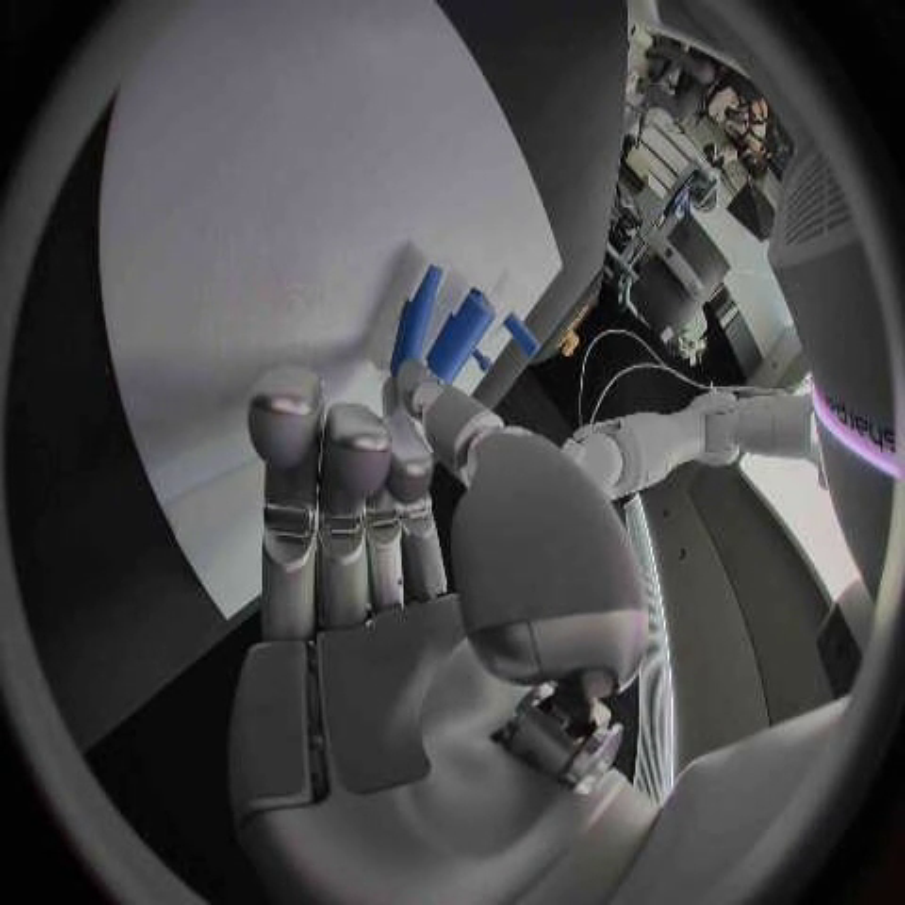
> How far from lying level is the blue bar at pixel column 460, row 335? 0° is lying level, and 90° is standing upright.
3°
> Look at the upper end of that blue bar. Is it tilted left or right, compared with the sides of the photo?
right
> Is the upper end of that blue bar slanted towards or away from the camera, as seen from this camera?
towards
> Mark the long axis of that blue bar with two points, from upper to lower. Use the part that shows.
column 486, row 298 and column 435, row 372
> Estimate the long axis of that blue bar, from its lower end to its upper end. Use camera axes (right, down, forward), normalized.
x=0.62, y=-0.57, z=-0.54
